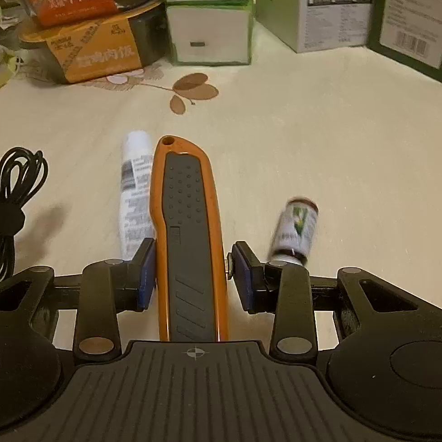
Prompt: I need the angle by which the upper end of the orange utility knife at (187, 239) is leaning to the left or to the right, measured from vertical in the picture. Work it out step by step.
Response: Ends: upper (180, 135); lower (194, 343)
Result: 4° left.

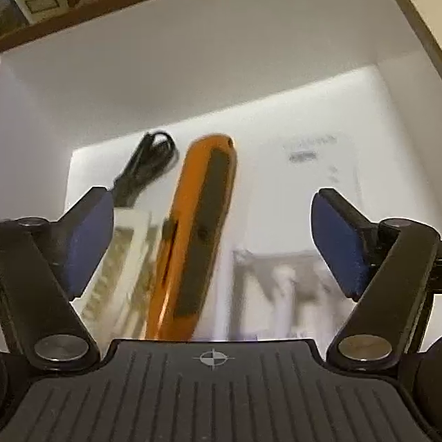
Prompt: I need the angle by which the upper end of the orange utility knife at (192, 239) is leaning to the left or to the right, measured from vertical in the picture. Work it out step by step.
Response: Ends: upper (216, 132); lower (169, 345)
Result: 12° right.

